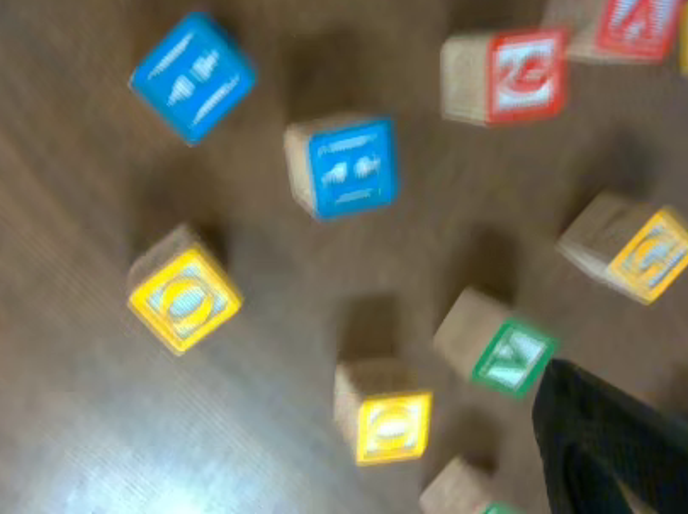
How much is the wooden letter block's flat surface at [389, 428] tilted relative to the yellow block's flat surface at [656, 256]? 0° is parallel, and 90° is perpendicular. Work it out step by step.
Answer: Normal (right, down, forward): (0.33, 0.34, -0.88)
Other normal: (0.30, 0.37, -0.88)
Result: 2 degrees
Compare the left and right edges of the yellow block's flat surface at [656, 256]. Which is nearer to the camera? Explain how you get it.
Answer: Normal (right, down, forward): (0.30, 0.37, -0.88)
Result: left
